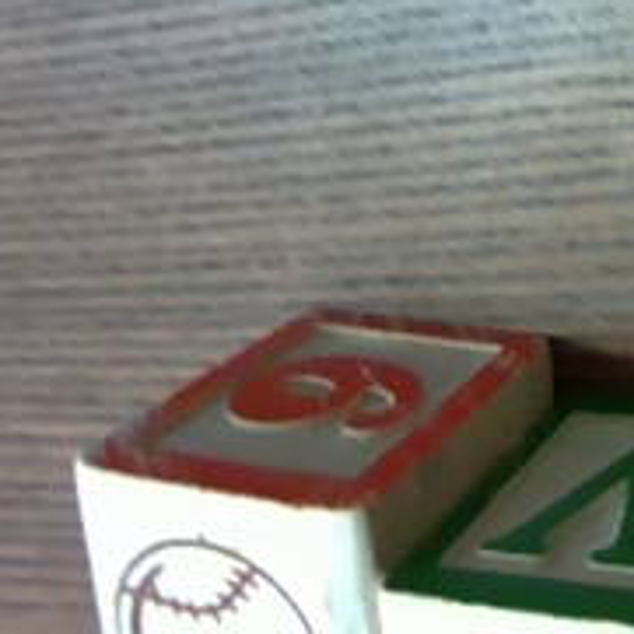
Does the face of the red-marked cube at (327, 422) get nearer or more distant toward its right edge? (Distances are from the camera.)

Nearer.

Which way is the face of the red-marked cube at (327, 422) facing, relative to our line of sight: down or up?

Up.

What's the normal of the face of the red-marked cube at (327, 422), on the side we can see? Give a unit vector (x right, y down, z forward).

x=-0.13, y=-0.91, z=-0.40

